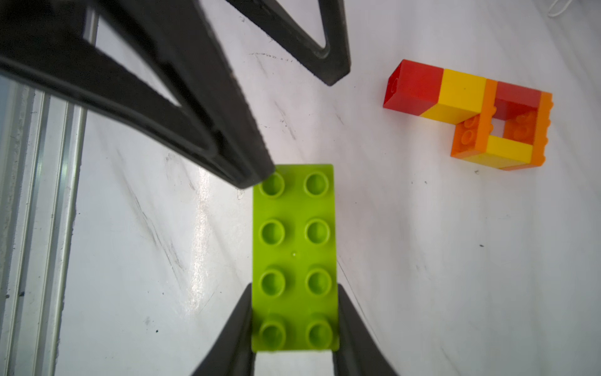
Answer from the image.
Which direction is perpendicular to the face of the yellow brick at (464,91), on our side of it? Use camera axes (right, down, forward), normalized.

x=0.00, y=-0.04, z=-1.00

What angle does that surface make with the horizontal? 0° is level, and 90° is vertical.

2 deg

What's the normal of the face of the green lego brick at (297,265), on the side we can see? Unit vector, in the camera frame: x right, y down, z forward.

x=-0.01, y=-0.10, z=-0.99

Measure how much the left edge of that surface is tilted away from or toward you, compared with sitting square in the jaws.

Away from me by 2 deg

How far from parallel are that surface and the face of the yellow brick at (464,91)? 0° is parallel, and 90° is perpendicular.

4 deg

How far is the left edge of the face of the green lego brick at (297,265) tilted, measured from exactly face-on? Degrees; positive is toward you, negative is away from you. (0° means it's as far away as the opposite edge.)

-2

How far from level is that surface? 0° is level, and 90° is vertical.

2 deg

